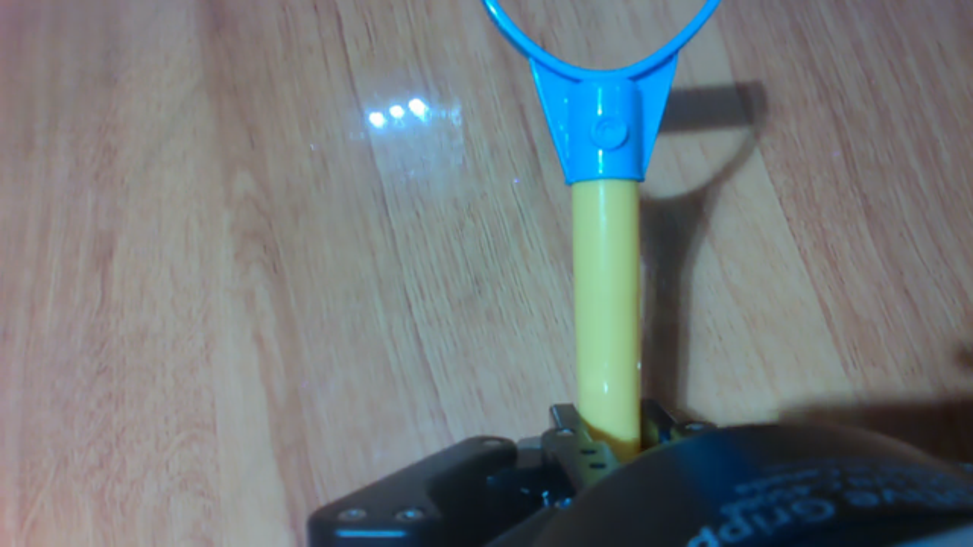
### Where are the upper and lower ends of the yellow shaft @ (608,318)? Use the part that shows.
(607,180) and (608,460)

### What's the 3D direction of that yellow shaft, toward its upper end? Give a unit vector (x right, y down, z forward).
x=0.00, y=-1.00, z=0.03

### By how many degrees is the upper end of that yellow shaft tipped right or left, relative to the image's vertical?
0°.

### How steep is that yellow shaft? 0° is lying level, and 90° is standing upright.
17°.

